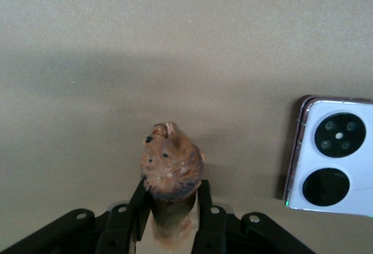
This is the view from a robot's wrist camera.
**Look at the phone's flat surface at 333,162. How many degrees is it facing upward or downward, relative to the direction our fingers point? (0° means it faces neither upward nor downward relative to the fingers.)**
down by 11 deg

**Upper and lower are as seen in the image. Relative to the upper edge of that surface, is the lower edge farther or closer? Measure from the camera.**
farther

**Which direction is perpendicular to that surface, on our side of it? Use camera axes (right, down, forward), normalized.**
(-0.09, 0.31, -0.94)

